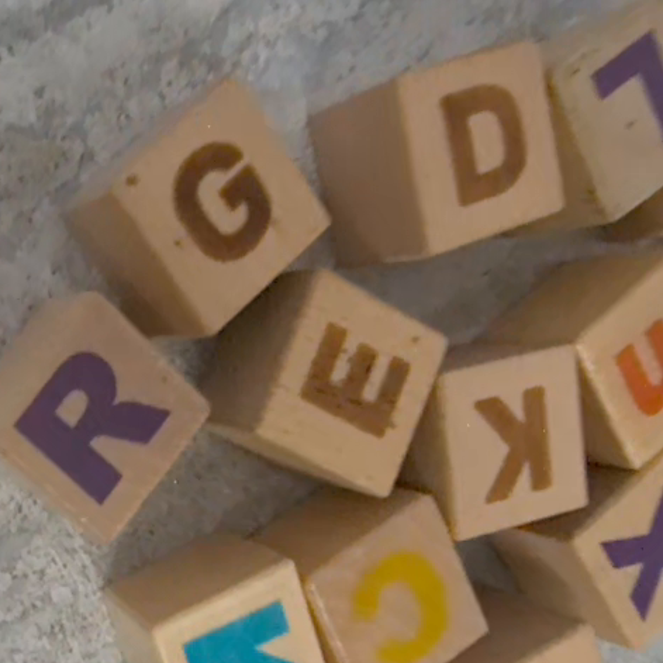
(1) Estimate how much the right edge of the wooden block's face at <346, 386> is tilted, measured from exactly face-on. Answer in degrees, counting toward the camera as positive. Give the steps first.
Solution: Normal (right, down, forward): x=0.50, y=0.01, z=-0.87
Result: -31
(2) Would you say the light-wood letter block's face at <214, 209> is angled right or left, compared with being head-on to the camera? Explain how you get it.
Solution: Normal (right, down, forward): x=0.51, y=0.01, z=-0.86
Result: Right
